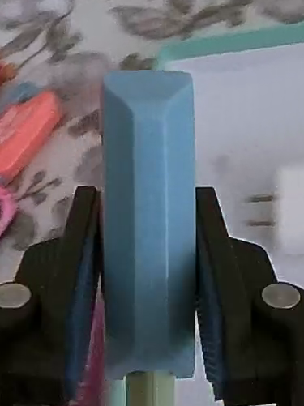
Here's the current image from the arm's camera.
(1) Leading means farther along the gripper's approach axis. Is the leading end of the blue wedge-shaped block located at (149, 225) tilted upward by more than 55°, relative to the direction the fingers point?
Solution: Yes
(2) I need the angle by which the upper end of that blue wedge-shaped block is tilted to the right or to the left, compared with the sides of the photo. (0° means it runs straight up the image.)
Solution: 0°
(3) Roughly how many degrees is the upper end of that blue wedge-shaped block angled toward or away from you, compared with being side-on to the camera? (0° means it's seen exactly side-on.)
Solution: 8° toward
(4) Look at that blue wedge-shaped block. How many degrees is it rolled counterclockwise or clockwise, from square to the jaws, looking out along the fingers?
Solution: 0°
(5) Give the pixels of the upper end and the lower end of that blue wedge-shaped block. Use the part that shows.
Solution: (149, 70) and (149, 378)
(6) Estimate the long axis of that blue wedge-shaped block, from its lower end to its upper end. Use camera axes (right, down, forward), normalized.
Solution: x=0.00, y=-1.00, z=-0.09
